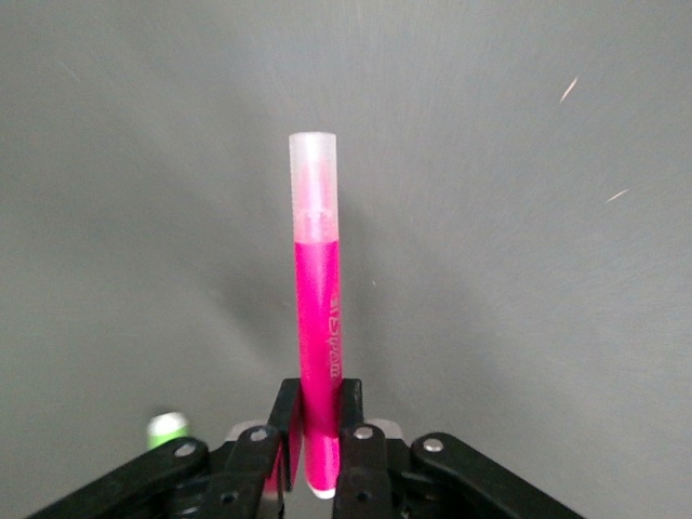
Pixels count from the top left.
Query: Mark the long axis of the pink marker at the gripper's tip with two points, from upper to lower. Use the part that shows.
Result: <313, 133> and <323, 498>
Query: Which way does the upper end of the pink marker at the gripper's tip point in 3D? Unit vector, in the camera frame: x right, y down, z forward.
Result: (-0.02, -0.99, -0.12)
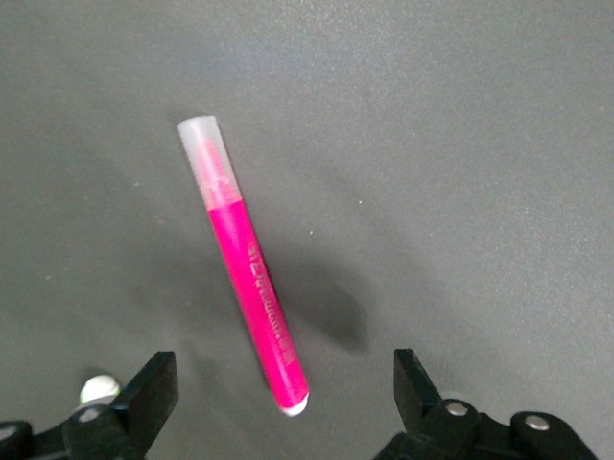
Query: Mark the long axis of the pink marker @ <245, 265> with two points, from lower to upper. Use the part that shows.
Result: <298, 414> and <195, 117>
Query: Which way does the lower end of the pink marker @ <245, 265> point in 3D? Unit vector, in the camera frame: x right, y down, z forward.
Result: (0.30, 0.95, 0.10)
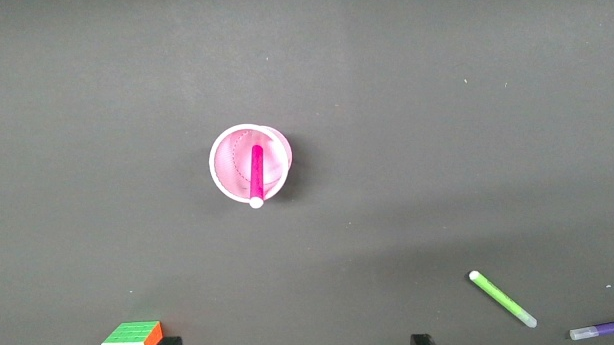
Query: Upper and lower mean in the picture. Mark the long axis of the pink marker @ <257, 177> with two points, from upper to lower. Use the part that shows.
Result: <257, 145> and <256, 208>
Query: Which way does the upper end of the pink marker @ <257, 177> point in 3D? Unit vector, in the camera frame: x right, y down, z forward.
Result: (-0.08, -0.67, 0.73)
